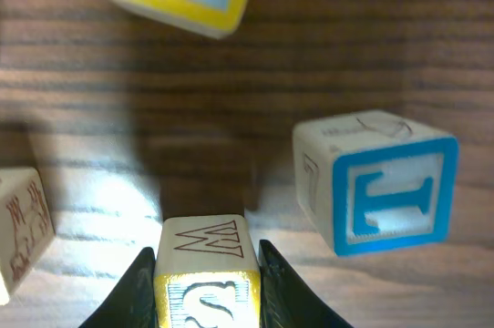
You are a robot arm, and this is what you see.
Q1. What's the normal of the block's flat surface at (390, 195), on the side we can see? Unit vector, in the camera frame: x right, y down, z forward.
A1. [0.16, 0.35, -0.92]

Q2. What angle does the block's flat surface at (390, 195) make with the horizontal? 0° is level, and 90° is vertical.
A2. 1°

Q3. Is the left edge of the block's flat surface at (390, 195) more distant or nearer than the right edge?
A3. Nearer

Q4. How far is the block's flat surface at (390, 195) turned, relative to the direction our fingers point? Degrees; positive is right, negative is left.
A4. 1

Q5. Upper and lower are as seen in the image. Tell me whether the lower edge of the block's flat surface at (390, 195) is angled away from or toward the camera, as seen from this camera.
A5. Away

